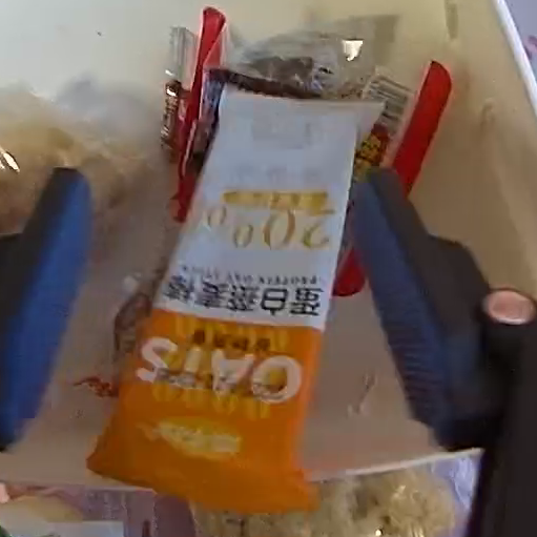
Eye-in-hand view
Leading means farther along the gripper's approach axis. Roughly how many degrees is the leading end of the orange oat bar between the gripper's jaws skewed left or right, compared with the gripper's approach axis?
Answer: Right by 16 degrees.
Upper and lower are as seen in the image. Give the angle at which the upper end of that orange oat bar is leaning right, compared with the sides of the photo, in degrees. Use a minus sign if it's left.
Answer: 15
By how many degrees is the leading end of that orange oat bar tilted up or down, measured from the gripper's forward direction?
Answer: Up by 27 degrees.
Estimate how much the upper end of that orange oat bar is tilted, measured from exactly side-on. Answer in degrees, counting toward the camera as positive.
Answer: -25
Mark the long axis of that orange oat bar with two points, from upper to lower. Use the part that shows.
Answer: x=298, y=87 and x=185, y=504
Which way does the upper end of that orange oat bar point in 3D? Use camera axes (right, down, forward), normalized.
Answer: x=0.21, y=-0.88, z=0.43
